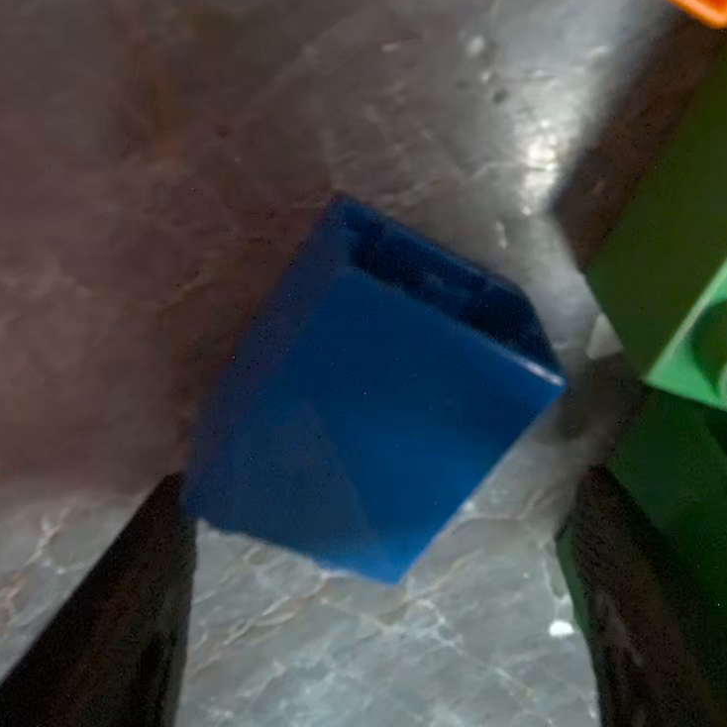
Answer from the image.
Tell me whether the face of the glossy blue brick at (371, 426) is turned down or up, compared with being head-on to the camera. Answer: Down
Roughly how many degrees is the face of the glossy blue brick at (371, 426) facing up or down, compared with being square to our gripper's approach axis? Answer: Up by 3 deg
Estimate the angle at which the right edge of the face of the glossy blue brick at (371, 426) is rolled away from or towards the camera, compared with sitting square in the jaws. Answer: Away from the camera by 5 deg
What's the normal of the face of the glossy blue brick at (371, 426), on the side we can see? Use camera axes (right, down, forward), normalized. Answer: (0.08, 0.66, -0.75)
